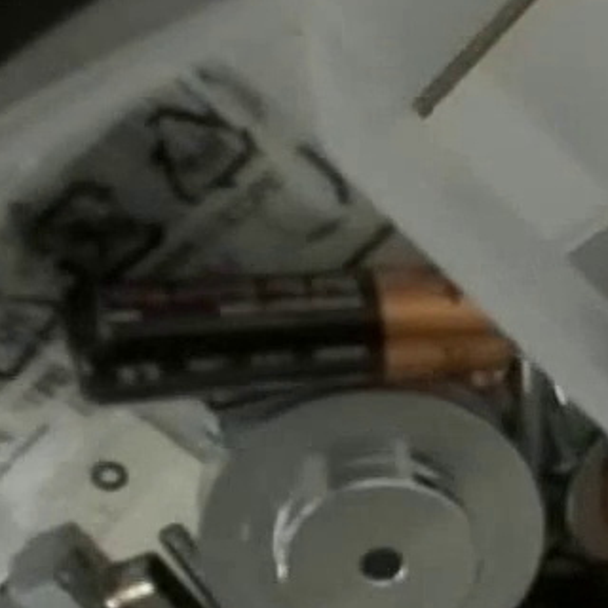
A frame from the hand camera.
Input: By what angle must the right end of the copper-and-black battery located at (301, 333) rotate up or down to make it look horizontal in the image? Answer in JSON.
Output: {"turn": "down", "degrees": 3}
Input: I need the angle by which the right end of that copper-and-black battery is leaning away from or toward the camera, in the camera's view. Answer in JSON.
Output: {"direction": "away", "degrees": 1}
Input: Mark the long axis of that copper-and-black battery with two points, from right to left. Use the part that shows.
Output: (509, 323) and (70, 344)
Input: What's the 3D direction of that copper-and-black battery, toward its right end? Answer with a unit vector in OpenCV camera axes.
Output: (1.00, -0.08, 0.01)
